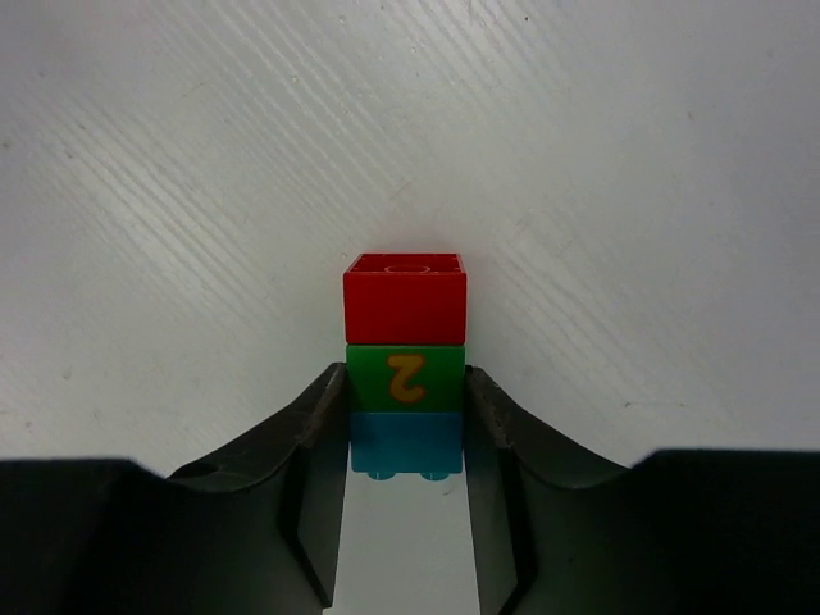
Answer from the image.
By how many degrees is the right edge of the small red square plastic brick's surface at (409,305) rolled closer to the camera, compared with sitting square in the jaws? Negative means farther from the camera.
1
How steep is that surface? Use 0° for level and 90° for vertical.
2°.
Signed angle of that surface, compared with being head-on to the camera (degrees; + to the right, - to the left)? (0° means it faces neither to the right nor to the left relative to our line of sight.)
-1
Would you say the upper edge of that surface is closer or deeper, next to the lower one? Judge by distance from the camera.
Closer.
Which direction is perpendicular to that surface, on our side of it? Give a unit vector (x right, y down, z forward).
[-0.02, 0.24, -0.97]
